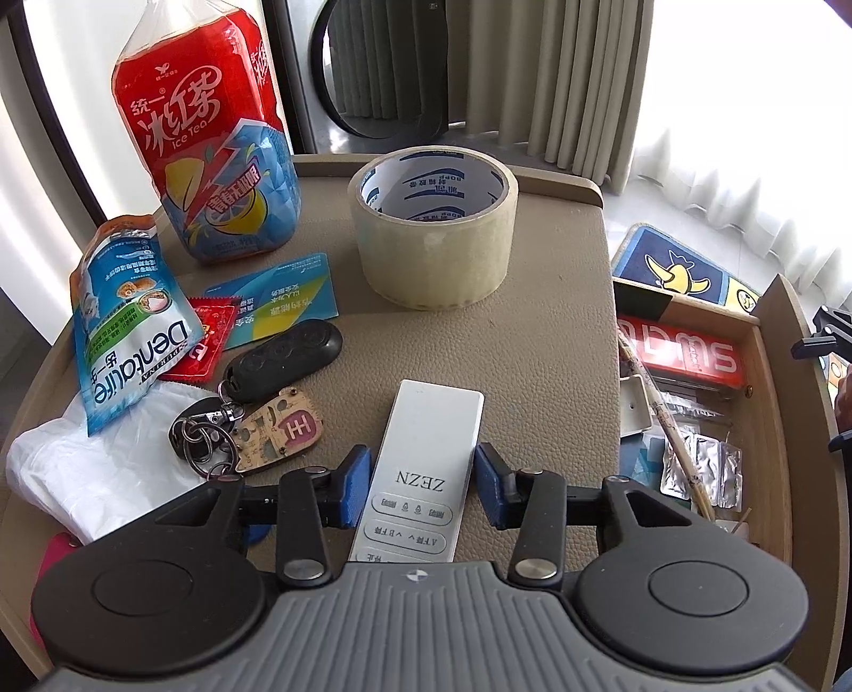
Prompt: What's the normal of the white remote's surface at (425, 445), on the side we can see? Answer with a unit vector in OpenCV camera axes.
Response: (-0.01, -0.57, -0.82)

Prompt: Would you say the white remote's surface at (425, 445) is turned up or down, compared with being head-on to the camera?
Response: Up.

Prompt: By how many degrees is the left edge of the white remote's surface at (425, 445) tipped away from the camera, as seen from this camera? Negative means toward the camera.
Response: 1

